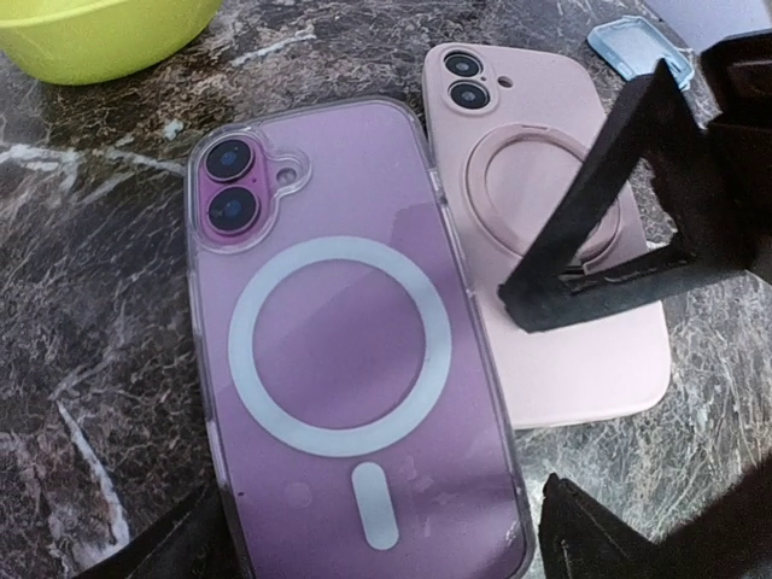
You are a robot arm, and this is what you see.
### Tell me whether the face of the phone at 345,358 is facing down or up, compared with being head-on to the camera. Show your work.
Normal (right, down, forward): [0.09, -0.31, -0.95]
Result: up

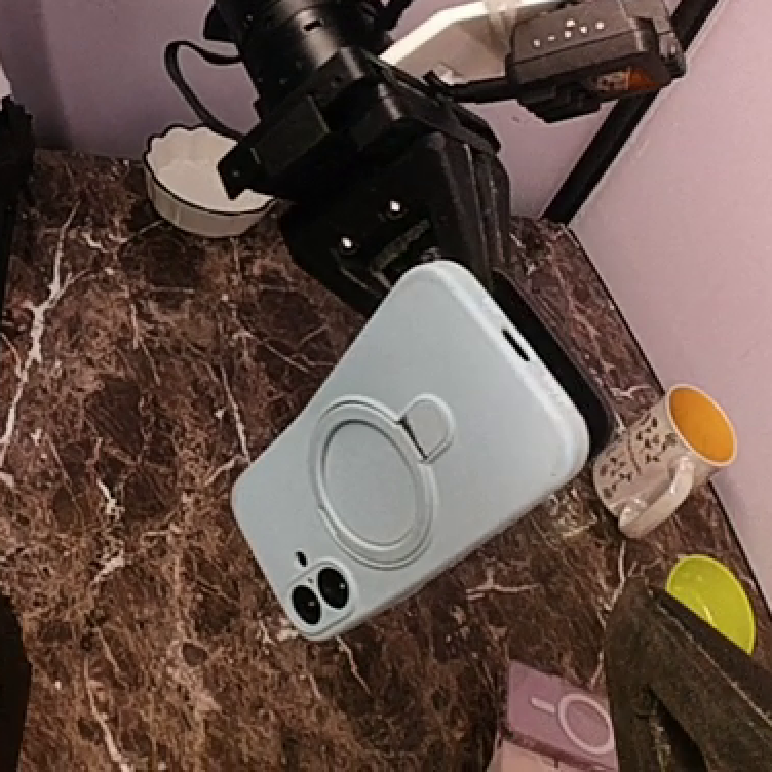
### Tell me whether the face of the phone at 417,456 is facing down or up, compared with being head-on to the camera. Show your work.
Normal (right, down, forward): [-0.65, 0.22, -0.73]
Result: down

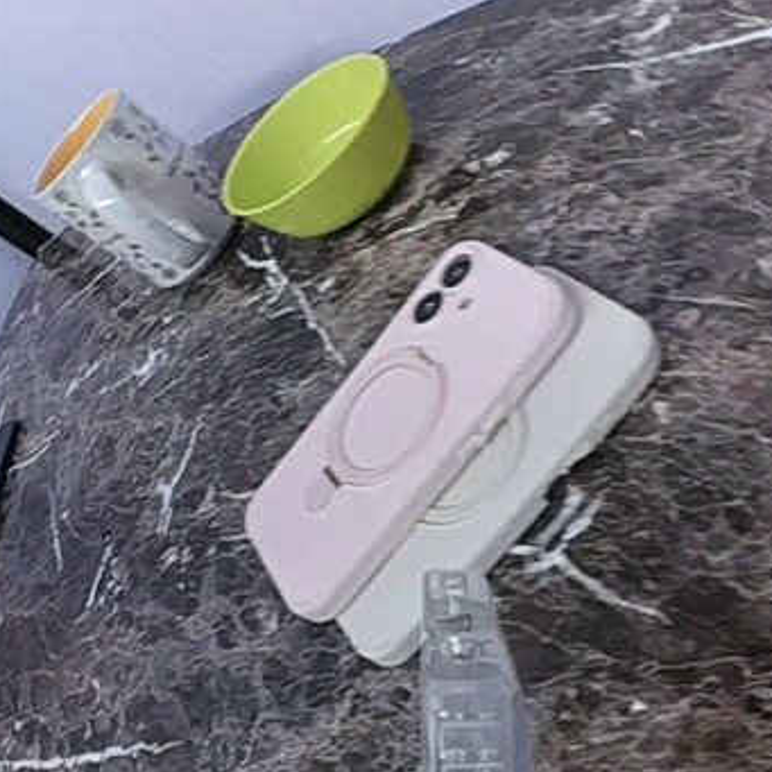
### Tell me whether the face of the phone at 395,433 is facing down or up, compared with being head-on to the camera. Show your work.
Normal (right, down, forward): [-0.64, -0.47, -0.61]
Result: up

